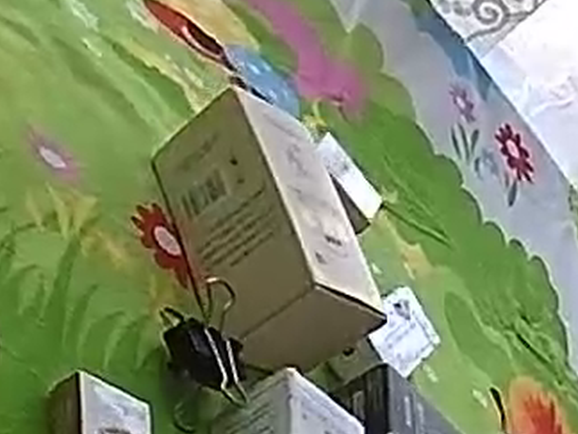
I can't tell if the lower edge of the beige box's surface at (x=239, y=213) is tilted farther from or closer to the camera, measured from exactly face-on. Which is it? closer
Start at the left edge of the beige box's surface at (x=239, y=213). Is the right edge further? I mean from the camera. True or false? false
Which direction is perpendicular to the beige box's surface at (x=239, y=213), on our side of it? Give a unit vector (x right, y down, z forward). (-0.58, -0.29, -0.76)
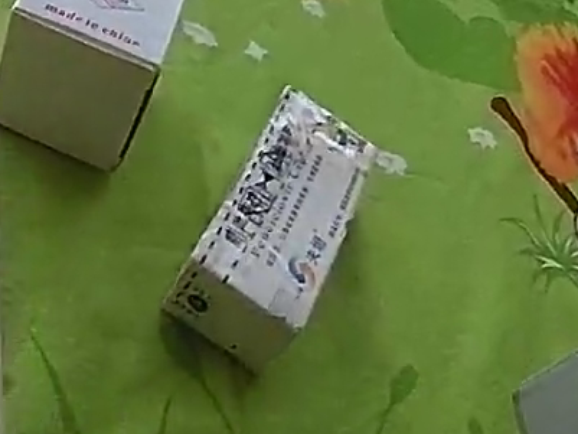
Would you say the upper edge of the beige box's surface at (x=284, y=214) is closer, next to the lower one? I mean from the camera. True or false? false
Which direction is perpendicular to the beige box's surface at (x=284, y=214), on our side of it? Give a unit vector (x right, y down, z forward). (0.44, -0.55, -0.71)
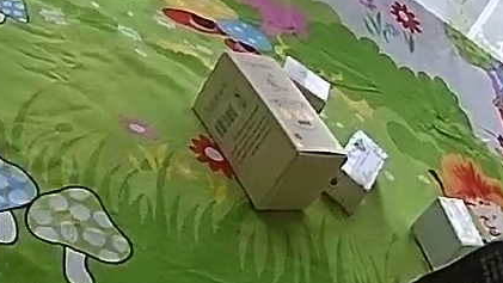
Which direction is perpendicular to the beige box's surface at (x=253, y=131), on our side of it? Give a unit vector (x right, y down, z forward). (-0.69, -0.06, -0.72)
